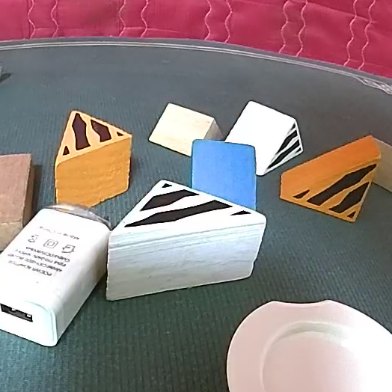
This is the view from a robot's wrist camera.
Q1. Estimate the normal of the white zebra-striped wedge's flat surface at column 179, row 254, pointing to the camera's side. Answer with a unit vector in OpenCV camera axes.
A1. x=0.40, y=0.48, z=-0.78

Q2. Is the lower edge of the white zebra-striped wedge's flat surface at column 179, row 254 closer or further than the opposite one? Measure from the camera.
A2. further

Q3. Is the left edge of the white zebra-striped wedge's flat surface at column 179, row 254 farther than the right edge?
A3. nope

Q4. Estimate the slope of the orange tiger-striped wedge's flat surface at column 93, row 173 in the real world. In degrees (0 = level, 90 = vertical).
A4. 89 degrees

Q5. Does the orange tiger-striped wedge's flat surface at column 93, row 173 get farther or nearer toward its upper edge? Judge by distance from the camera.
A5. nearer

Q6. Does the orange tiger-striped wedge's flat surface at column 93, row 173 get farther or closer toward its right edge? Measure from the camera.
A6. farther

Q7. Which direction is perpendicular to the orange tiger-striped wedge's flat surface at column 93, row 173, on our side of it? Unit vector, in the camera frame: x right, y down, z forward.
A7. x=0.76, y=0.44, z=-0.48

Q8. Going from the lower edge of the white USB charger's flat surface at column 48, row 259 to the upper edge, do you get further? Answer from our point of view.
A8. yep

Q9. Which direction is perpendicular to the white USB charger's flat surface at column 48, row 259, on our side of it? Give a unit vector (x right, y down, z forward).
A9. x=0.15, y=-0.80, z=-0.58

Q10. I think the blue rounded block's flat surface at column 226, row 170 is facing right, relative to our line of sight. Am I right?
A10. yep

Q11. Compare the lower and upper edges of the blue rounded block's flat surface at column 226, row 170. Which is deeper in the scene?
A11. upper

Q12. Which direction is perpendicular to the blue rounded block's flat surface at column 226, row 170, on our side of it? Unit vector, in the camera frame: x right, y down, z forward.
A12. x=0.13, y=-0.28, z=-0.95

